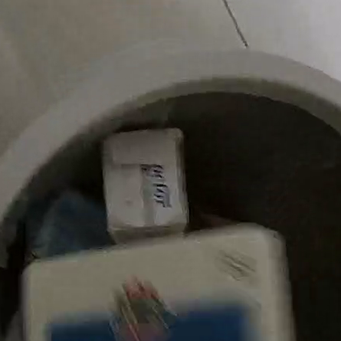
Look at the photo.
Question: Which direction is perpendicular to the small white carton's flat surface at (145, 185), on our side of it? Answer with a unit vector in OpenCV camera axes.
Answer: [0.13, -0.23, -0.96]

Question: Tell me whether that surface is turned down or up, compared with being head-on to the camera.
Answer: Up

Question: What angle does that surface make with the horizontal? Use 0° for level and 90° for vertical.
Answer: 18°

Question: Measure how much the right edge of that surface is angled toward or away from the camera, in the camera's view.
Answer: 5° away

